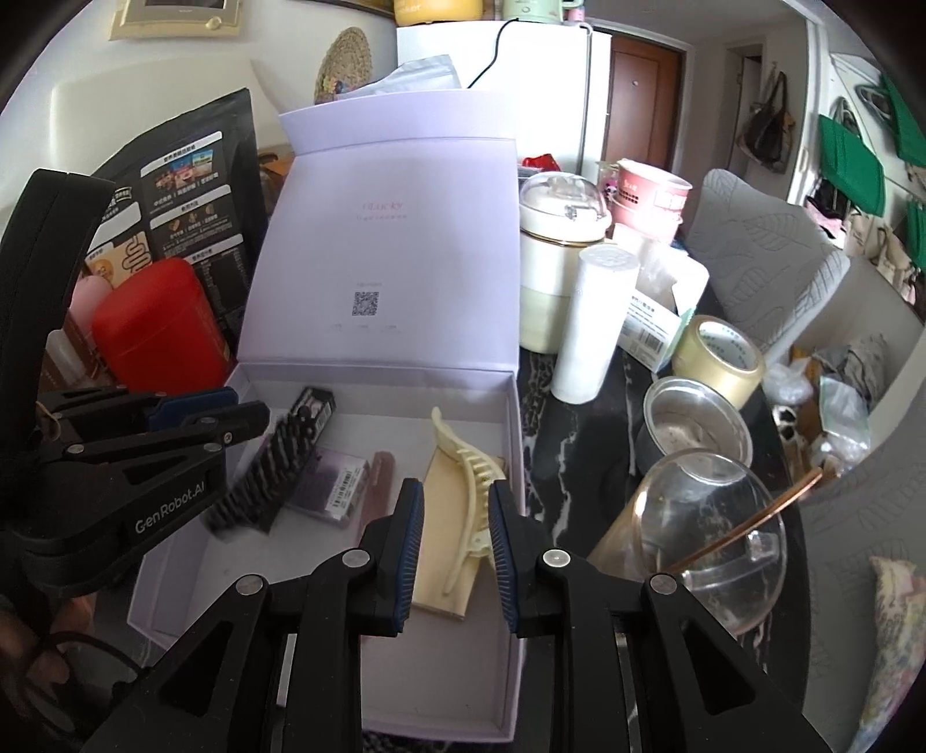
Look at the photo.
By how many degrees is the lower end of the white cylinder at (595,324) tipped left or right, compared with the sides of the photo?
14 degrees left
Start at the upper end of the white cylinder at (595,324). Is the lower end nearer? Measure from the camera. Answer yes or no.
No
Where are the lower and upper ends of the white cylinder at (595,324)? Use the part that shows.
(572,404) and (613,244)
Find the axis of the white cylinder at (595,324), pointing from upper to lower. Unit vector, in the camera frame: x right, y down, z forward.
x=0.01, y=0.72, z=0.69
